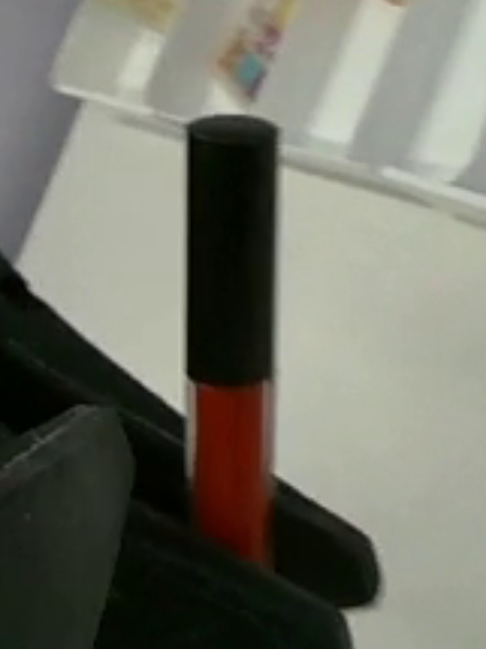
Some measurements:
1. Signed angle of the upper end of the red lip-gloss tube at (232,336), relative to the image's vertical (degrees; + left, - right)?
0
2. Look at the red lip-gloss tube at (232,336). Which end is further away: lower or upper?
Lower.
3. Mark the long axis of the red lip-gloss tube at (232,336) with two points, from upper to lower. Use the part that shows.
(233,116) and (231,561)
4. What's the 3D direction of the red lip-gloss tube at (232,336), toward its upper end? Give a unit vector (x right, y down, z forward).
(0.00, -0.92, -0.38)
